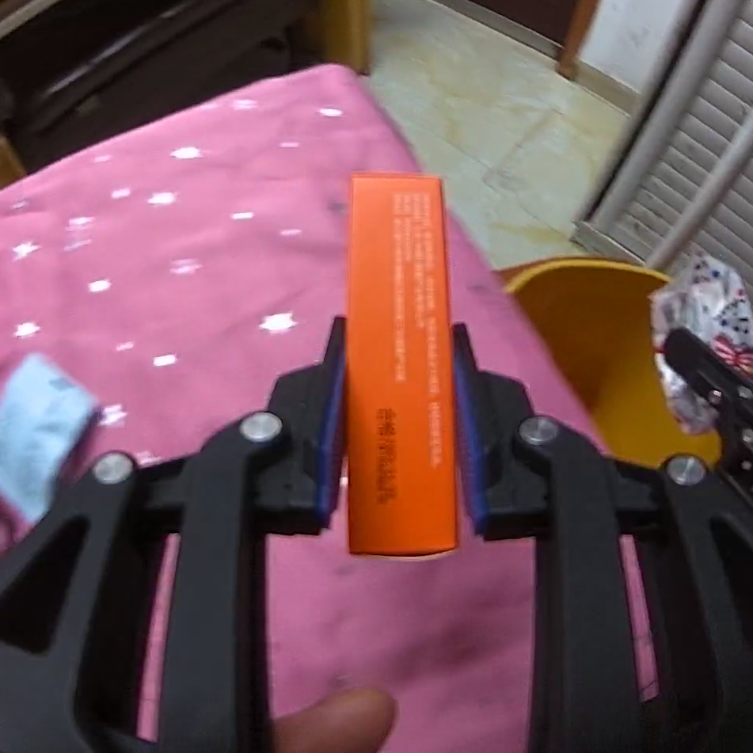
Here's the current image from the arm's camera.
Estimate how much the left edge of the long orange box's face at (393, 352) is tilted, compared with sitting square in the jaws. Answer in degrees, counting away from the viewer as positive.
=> -1
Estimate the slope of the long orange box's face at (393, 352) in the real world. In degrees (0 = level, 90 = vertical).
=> 8 degrees
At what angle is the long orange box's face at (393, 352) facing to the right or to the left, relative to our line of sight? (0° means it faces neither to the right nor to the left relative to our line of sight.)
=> 2 degrees to the right
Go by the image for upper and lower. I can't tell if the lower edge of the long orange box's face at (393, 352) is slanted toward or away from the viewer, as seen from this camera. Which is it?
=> toward the viewer
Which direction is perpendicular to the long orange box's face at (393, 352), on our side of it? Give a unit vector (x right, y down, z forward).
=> [0.00, -0.16, -0.99]
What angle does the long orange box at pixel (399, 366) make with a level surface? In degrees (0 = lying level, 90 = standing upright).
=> 8 degrees
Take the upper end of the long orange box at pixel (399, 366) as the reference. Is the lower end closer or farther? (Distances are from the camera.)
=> closer
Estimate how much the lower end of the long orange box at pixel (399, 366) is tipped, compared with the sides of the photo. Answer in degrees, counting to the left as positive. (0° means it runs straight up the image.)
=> -2
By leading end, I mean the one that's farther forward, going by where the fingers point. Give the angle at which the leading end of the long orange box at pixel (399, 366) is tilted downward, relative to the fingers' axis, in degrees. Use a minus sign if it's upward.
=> -47
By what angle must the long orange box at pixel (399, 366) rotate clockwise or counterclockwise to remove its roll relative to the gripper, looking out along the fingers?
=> turn it 2 degrees clockwise
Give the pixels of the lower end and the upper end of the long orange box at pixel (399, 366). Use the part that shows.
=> (405, 556) and (392, 173)
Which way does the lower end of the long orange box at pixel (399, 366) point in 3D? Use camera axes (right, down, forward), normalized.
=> [0.02, 0.99, -0.16]
